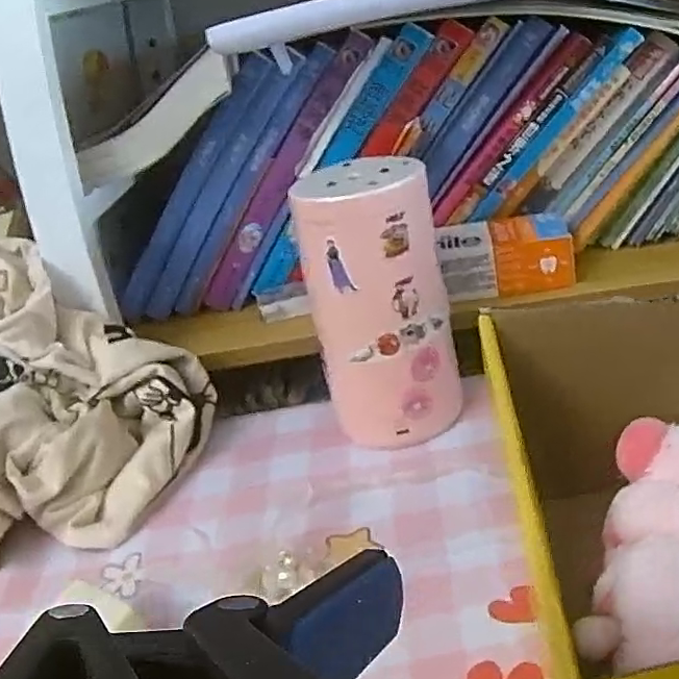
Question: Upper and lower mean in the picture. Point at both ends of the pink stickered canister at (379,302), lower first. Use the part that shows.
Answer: (410,444) and (354,159)

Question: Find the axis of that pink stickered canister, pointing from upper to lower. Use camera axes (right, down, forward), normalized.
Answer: [0.22, 0.89, 0.40]

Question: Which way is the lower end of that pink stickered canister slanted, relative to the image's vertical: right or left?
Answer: Right

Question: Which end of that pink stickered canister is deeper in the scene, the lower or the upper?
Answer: The lower end

